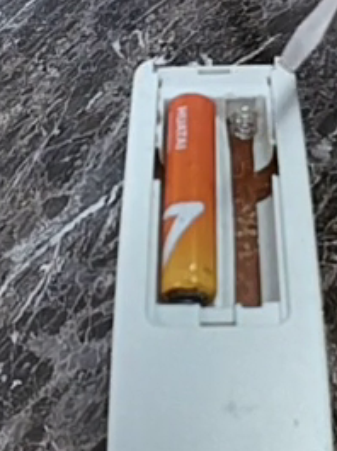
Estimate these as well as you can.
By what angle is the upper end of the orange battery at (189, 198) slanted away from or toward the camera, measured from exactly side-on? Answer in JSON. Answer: {"direction": "away", "degrees": 32}
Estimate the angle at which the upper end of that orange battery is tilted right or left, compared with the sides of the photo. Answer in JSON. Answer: {"direction": "right", "degrees": 1}
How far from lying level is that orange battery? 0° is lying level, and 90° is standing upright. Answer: 6 degrees
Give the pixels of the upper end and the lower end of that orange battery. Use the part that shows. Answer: (190, 94) and (189, 303)
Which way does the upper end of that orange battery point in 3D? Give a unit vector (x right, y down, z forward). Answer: [0.03, -0.88, 0.48]
